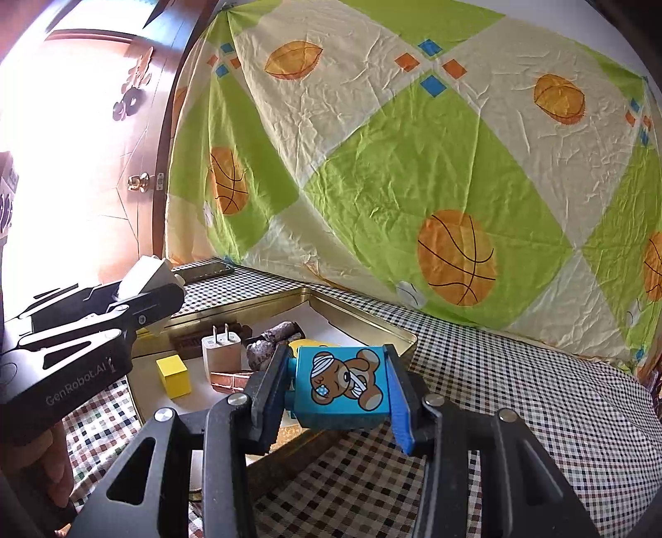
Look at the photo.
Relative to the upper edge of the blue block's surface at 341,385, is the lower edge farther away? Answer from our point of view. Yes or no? No
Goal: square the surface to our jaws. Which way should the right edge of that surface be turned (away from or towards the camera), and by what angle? Turn it away from the camera by 1 deg
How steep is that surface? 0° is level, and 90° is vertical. 29 deg
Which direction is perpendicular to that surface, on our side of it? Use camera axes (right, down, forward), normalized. x=-0.01, y=-0.72, z=-0.69
